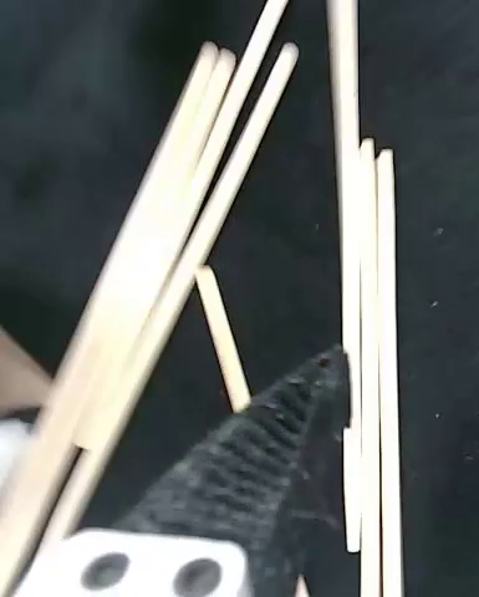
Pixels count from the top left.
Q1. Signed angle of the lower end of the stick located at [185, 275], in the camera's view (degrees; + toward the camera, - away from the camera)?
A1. -2

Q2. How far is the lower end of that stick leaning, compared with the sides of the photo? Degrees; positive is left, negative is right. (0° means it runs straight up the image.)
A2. 25

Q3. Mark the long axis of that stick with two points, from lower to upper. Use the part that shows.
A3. [63, 530] and [294, 45]

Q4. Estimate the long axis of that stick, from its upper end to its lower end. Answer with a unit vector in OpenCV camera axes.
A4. (-0.41, 0.91, 0.03)

